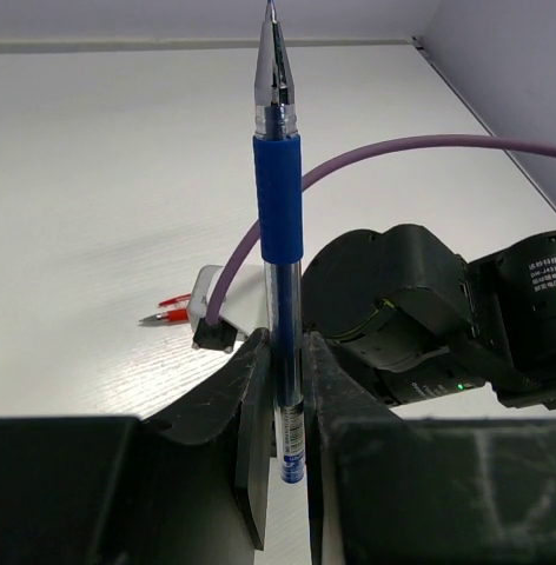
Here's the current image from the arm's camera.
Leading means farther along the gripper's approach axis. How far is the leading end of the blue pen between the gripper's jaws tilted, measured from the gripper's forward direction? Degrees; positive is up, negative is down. 72
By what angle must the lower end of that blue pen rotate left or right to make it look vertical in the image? turn it left by 2°
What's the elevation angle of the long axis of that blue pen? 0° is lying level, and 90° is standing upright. 58°
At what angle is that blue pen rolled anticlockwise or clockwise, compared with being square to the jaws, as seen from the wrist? 0°
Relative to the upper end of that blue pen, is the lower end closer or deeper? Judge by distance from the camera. deeper
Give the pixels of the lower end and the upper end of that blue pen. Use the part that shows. [291, 482] and [271, 0]
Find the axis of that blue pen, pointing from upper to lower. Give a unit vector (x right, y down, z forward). [0.04, 0.84, 0.53]
